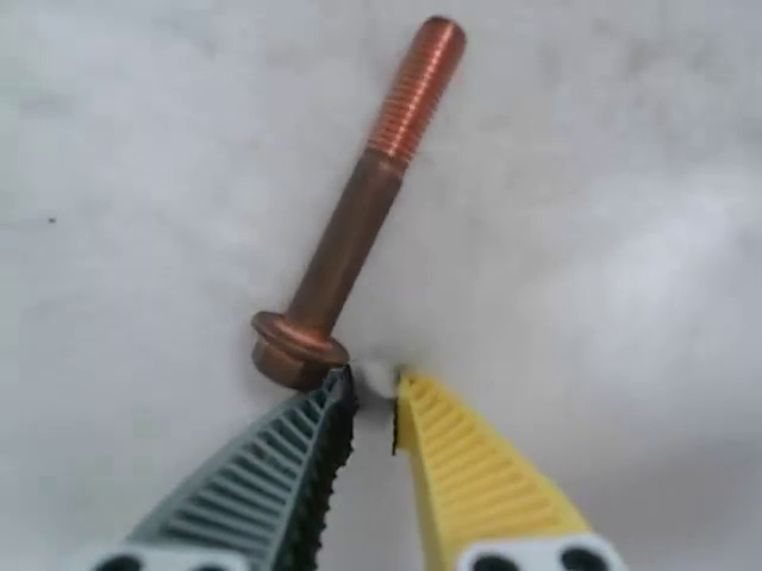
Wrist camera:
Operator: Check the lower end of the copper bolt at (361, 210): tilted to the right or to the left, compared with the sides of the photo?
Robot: left
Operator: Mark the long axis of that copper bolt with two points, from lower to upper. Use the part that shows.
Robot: (278, 383) and (451, 20)
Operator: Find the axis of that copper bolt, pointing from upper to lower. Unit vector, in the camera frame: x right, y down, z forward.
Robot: [-0.44, 0.89, 0.11]
